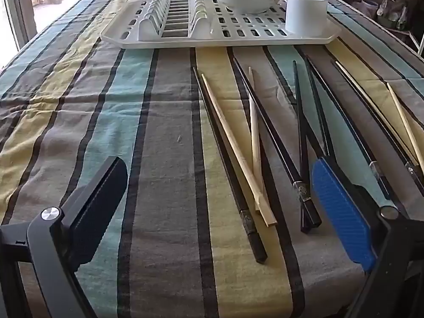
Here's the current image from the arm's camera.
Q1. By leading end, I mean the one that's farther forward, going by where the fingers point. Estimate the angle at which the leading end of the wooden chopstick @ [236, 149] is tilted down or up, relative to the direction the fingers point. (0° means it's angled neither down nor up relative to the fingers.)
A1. Up by 19 degrees.

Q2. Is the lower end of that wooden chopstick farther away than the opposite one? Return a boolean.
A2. False

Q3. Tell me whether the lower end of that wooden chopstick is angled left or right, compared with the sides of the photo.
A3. Right.

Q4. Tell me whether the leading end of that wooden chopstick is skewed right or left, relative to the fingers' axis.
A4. Left.

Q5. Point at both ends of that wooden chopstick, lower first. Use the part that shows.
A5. [272, 225] and [201, 73]

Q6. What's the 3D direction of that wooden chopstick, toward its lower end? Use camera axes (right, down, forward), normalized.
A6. x=0.27, y=0.74, z=-0.61

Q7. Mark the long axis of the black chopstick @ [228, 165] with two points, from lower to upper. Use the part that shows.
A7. [262, 262] and [195, 66]

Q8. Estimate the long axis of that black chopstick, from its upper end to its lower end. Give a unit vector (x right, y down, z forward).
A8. x=0.21, y=0.74, z=-0.63

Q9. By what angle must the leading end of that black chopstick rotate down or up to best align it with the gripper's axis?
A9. Turn it down by 19 degrees.

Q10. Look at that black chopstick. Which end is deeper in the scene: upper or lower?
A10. Upper.

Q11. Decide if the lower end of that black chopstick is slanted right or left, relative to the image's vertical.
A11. Right.

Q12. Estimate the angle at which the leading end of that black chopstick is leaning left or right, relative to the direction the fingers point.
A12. Left by 14 degrees.

